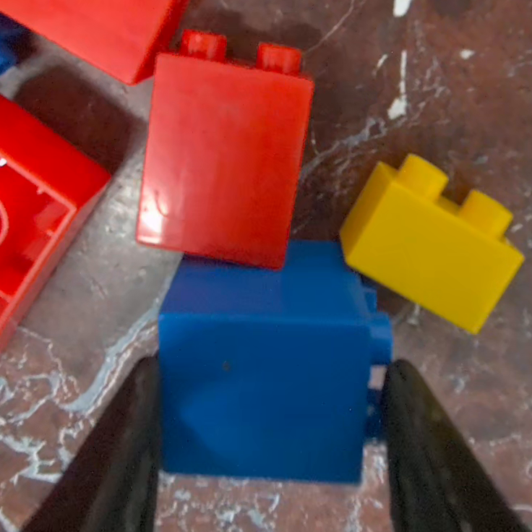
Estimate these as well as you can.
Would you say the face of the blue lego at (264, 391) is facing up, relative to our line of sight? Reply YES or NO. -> NO
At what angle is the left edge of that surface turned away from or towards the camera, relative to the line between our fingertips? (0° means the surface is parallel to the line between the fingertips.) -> Away from the camera by 1°
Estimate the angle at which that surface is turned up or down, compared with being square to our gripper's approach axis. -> Up by 19°
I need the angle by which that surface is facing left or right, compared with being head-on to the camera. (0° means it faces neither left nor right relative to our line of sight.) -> Left by 1°
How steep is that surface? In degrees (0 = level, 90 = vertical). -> 3°
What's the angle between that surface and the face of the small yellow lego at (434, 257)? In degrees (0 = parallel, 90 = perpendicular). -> 3°
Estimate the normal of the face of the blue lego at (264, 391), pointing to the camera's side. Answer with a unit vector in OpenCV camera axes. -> [-0.02, 0.43, -0.90]
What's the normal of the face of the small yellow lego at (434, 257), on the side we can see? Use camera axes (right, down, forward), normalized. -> [-0.05, 0.46, -0.89]
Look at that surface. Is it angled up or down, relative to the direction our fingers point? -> Up
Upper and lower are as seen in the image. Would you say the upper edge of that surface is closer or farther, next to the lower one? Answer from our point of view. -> Closer
